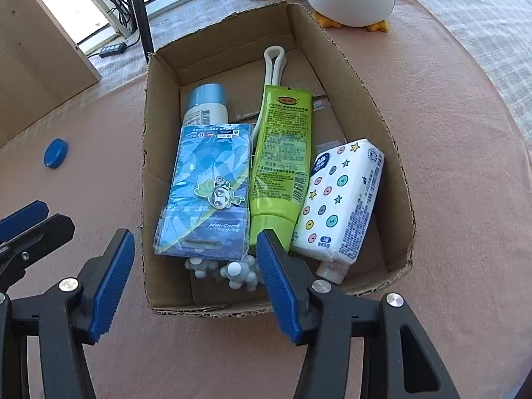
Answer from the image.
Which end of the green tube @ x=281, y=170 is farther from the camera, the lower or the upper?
Upper.
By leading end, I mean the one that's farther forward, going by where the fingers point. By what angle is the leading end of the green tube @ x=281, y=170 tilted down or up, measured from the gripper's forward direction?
Up by 40°.
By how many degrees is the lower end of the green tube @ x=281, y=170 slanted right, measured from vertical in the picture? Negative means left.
-6
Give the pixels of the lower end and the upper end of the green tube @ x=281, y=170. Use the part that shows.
x=268, y=252 and x=287, y=86
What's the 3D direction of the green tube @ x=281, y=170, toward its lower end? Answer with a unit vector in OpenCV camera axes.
[-0.14, 0.85, -0.50]
